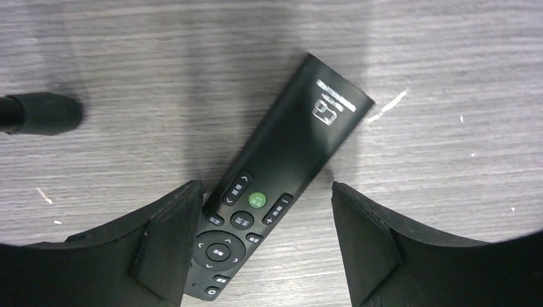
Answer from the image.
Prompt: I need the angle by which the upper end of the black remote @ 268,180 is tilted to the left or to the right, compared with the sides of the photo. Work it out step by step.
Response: Ends: upper 341,74; lower 188,295
Result: 35 deg to the right

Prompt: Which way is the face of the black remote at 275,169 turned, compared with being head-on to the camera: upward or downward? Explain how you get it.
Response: Normal (right, down, forward): [0.03, 0.36, -0.93]
Result: Downward

